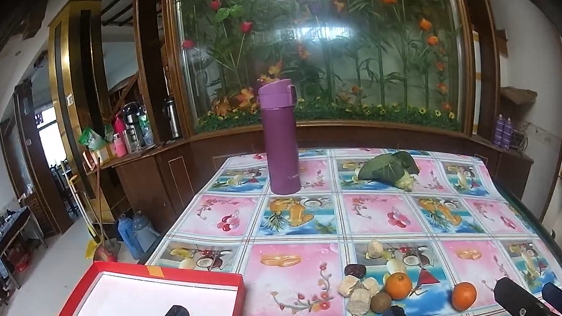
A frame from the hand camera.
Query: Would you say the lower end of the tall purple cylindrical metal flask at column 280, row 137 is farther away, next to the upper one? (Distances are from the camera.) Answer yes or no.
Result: yes
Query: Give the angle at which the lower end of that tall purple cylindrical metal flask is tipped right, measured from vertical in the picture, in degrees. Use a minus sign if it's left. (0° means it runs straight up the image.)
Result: 7
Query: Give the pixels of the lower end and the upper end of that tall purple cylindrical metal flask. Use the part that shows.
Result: column 287, row 195 and column 273, row 80
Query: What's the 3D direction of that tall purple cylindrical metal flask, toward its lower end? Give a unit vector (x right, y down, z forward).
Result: (0.11, 0.94, 0.33)
